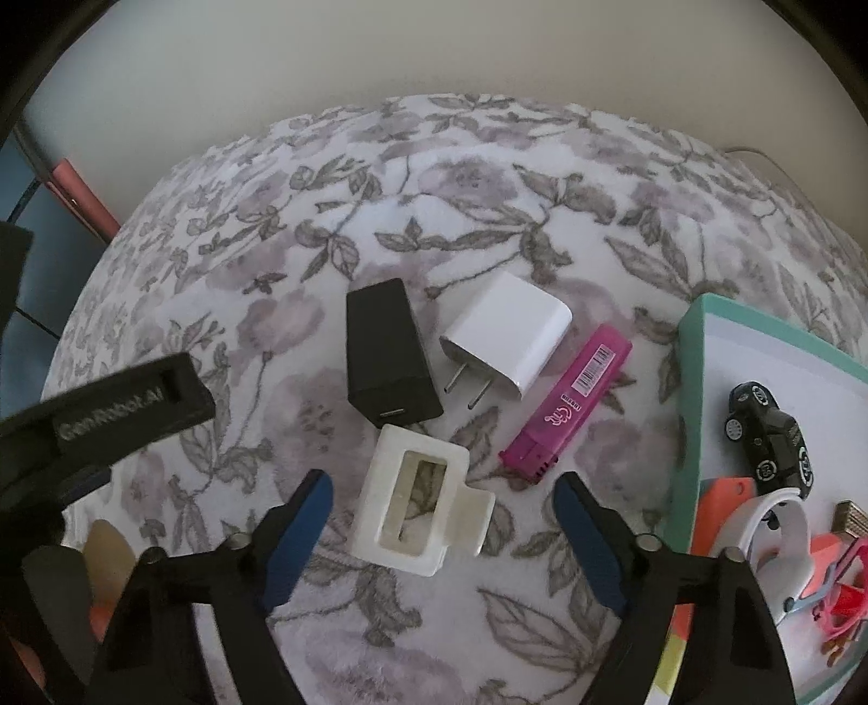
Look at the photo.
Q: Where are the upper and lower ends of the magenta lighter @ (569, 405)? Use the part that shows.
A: (618, 331) and (515, 476)
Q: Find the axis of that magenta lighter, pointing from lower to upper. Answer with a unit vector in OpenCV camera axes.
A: [0.66, -0.72, 0.22]
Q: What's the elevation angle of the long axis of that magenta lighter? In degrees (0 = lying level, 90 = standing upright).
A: 0°
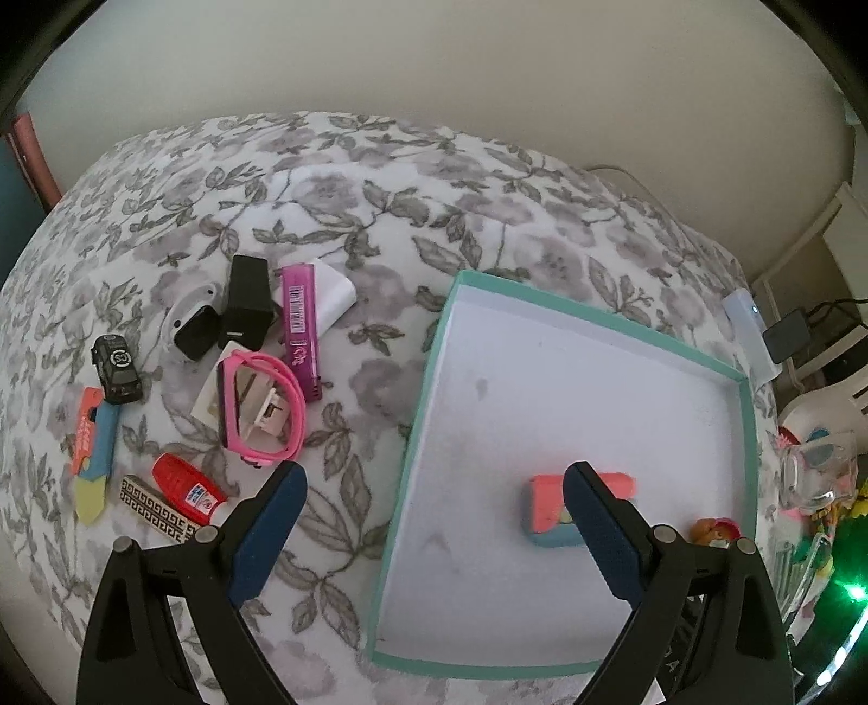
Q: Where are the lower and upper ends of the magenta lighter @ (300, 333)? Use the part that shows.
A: (309, 402) and (295, 263)
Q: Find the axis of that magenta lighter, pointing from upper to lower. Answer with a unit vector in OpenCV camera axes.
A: [0.05, 0.98, 0.19]
